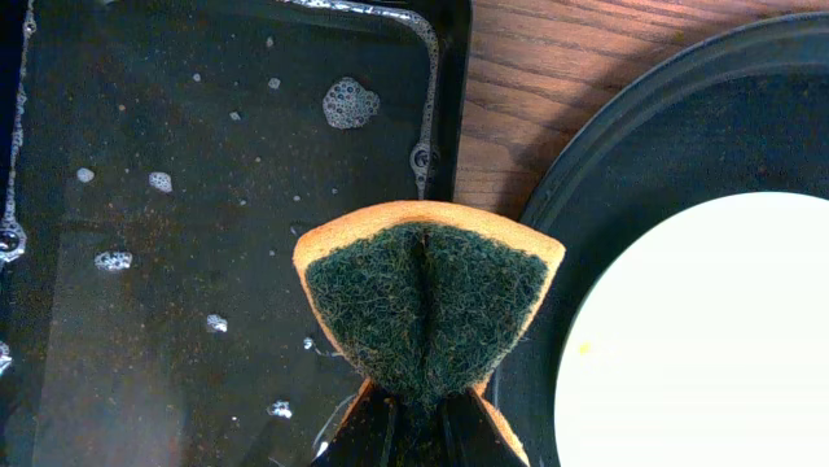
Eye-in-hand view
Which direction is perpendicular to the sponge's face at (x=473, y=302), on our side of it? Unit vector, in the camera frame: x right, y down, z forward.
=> x=-0.04, y=-0.19, z=-0.98
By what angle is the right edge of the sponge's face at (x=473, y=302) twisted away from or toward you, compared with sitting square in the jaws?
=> 2° toward
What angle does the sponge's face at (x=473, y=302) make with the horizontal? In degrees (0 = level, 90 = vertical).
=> 15°
